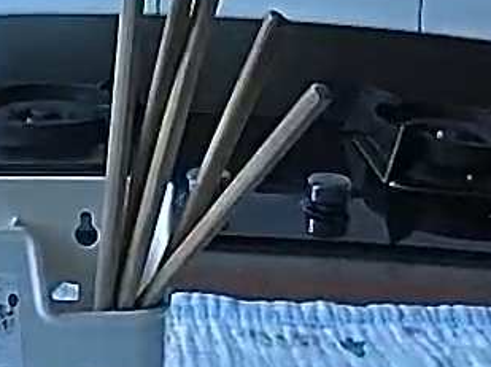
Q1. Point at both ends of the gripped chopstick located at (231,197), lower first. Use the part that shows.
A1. (137,306) and (325,88)

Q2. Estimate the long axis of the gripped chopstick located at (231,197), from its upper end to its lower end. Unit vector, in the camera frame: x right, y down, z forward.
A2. (-0.55, 0.63, 0.55)

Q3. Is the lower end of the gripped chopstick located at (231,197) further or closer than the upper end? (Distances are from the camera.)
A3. further

